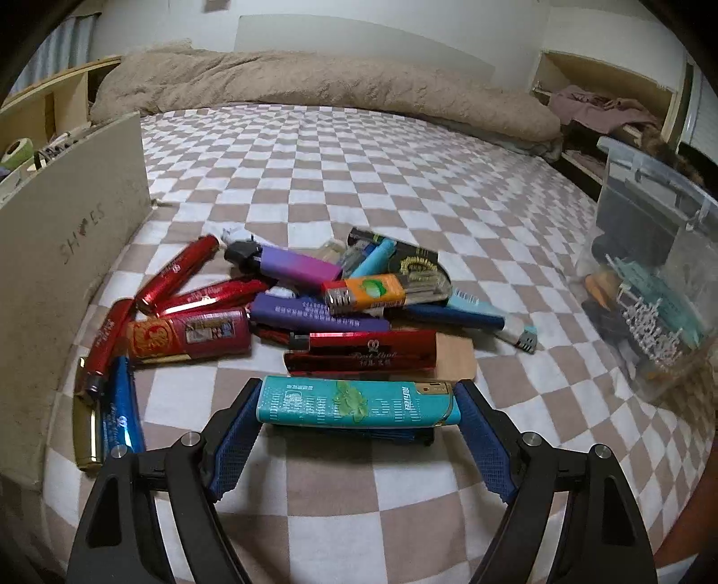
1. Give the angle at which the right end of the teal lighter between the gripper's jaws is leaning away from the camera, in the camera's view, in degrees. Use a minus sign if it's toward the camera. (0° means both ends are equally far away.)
4
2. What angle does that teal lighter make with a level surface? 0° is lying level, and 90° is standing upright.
5 degrees
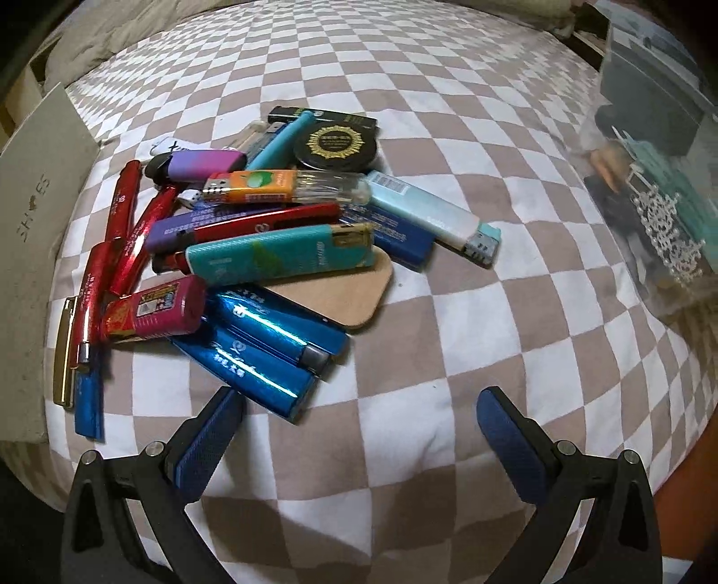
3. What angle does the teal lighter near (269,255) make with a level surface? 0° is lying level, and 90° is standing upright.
3 degrees
